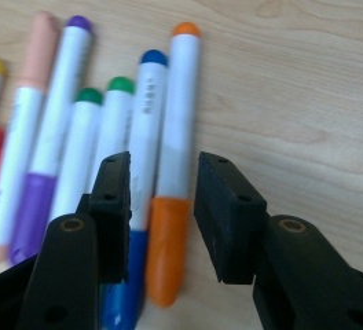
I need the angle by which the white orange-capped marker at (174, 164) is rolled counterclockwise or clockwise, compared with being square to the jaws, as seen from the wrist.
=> 8 degrees CW
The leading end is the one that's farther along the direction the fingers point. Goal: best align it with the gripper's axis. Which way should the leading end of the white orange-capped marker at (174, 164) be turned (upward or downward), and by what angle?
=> Turn it 62 degrees down
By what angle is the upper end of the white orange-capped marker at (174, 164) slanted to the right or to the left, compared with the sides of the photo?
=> 6 degrees right
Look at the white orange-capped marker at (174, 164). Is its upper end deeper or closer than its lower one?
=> Deeper
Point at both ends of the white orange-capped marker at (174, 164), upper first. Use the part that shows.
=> (189, 22) and (159, 305)
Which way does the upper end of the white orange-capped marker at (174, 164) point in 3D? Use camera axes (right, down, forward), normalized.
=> (0.10, -0.98, 0.19)
